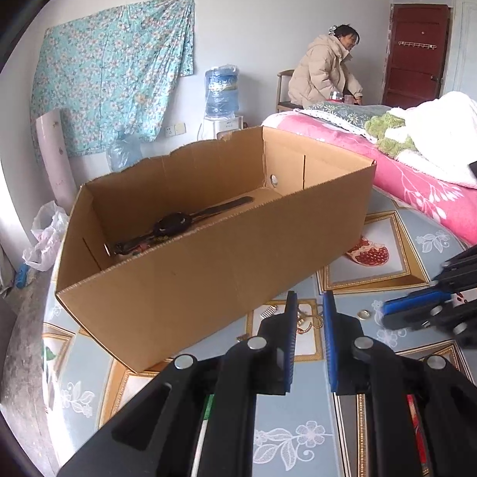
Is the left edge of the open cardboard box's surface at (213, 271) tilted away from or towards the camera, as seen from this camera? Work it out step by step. Normal (right, down, forward): (0.45, 0.52, -0.73)
Result: towards the camera
